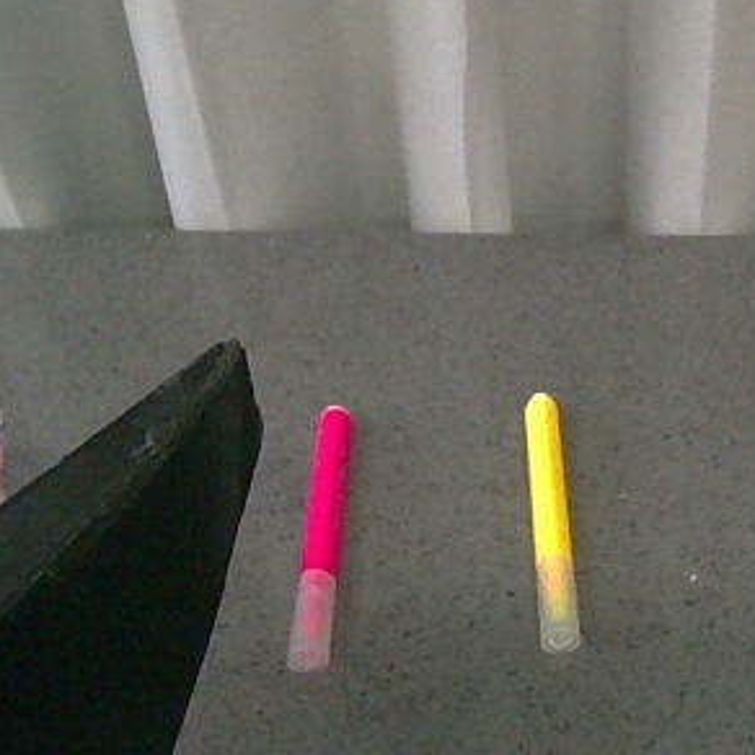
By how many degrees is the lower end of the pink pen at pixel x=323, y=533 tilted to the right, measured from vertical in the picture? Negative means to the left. -6
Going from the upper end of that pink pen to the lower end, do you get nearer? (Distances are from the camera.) Yes
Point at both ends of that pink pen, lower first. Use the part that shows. x=307, y=671 and x=337, y=407
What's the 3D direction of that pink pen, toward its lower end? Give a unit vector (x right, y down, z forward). x=-0.04, y=0.71, z=-0.70
